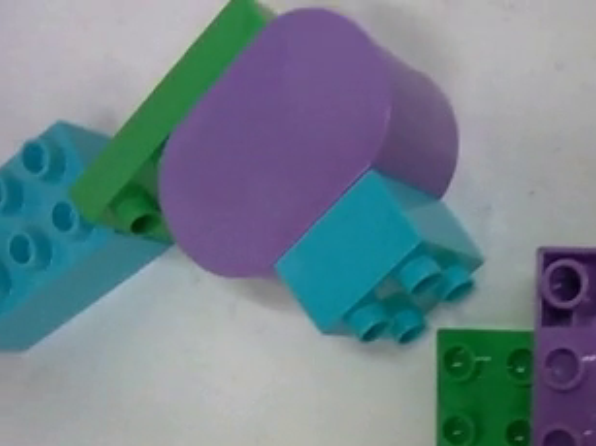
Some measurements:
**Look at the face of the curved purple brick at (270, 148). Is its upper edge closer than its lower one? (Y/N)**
N

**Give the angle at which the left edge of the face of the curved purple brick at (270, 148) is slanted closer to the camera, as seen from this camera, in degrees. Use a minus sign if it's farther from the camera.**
-38

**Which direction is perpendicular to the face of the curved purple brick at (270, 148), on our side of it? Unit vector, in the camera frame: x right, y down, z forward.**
[-0.59, -0.13, -0.80]

